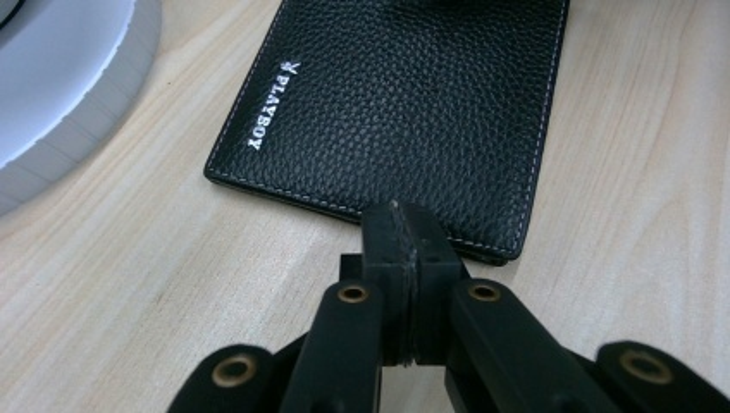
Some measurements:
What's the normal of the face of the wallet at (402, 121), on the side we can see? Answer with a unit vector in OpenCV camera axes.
(-0.01, -0.31, -0.95)
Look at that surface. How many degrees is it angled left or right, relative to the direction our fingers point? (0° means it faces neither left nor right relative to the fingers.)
left by 1 deg
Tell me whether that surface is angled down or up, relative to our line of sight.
up
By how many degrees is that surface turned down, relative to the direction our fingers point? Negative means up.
-36
